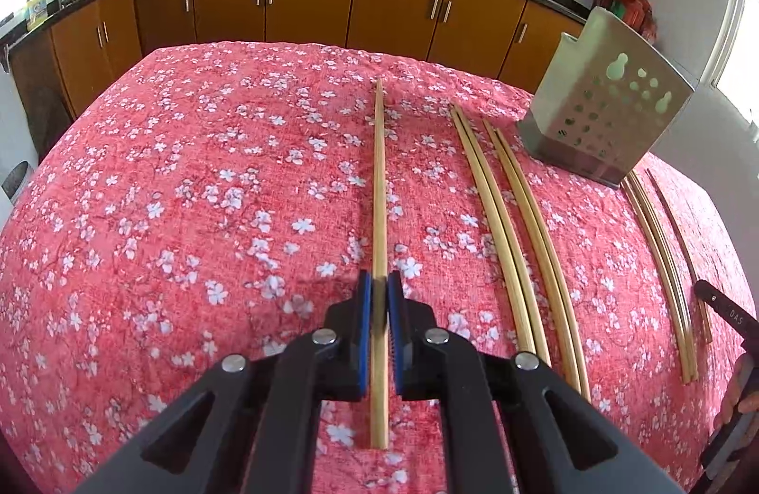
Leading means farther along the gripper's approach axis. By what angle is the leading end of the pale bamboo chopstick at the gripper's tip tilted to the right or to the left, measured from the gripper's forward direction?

0 deg.

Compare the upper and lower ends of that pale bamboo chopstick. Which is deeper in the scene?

Upper.

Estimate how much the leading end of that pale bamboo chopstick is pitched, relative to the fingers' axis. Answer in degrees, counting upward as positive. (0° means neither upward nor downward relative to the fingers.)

36

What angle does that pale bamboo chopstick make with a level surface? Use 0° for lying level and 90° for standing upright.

0 deg.

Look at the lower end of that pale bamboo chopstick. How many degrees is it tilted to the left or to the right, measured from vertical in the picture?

0 deg.

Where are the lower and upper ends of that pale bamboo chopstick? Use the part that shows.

(379, 448) and (379, 78)

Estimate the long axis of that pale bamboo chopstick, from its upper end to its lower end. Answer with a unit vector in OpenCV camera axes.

[0.00, 0.85, -0.52]

